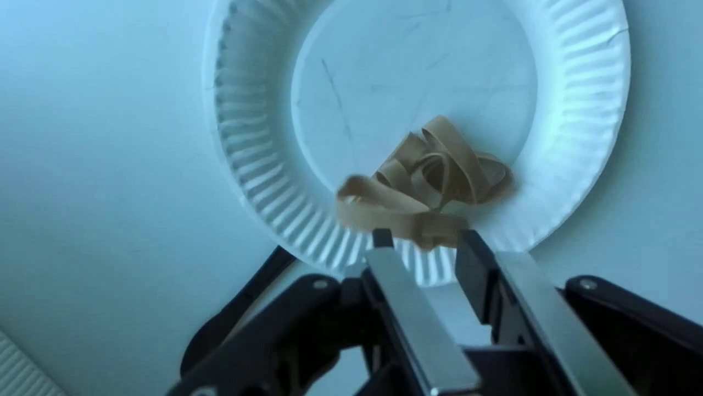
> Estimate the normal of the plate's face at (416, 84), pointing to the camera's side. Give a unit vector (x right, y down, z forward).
(-0.01, 0.36, -0.93)
